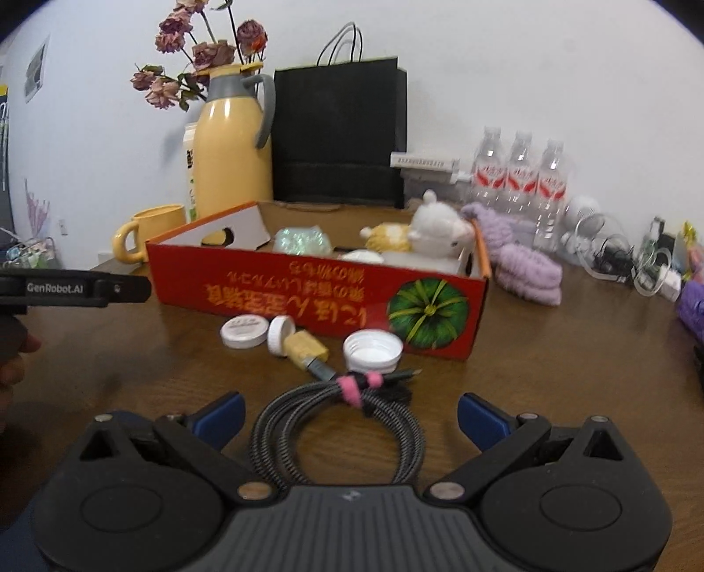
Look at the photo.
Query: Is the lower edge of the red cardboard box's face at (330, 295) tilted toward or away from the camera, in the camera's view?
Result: Away.
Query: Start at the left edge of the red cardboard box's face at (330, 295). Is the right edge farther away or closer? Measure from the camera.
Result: Closer.
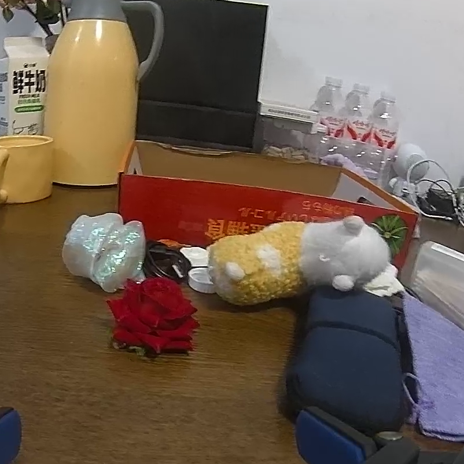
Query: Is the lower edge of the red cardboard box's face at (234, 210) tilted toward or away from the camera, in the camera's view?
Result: Away.
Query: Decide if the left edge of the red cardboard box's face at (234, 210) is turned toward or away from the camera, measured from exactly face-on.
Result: Toward.
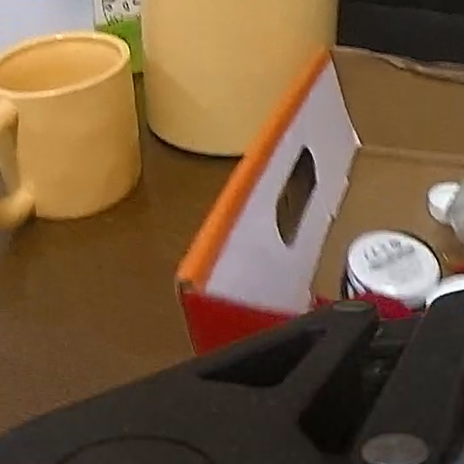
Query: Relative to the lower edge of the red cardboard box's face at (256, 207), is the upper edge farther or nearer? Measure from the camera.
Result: Farther.
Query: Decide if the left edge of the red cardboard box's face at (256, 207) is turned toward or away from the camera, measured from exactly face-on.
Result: Toward.
